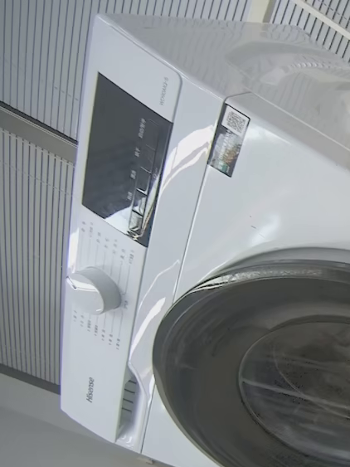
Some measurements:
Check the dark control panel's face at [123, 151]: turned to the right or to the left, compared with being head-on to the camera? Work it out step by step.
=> Normal (right, down, forward): x=-0.69, y=0.31, z=-0.66
Result: Left.
